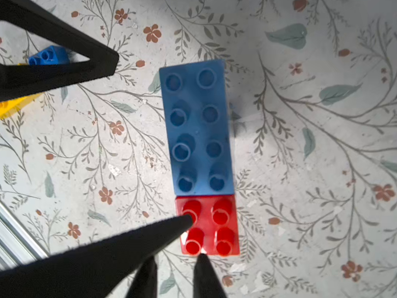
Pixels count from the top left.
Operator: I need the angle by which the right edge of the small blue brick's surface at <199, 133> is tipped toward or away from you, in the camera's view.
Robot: Toward by 5 degrees.
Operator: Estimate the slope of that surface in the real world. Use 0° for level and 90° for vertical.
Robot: 2 degrees.
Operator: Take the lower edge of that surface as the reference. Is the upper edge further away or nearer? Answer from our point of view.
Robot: Nearer.
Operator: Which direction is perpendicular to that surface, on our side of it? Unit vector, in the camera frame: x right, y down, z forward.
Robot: (-0.10, 0.27, -0.96)
